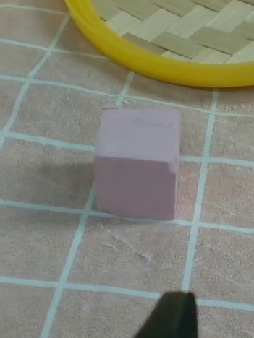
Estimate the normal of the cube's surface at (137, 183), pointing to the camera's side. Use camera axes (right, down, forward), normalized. x=-0.15, y=0.66, z=-0.73
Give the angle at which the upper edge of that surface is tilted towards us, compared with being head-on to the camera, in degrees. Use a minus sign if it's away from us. 43
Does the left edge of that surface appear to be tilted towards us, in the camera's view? no
